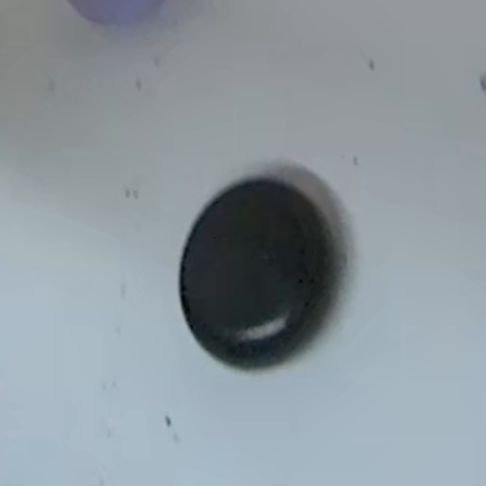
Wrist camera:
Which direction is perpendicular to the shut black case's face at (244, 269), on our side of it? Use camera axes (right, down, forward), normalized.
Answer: x=-0.42, y=-0.25, z=-0.87
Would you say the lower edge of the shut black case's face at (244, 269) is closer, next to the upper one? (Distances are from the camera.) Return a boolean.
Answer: True
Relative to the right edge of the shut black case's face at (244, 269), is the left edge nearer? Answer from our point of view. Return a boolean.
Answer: False
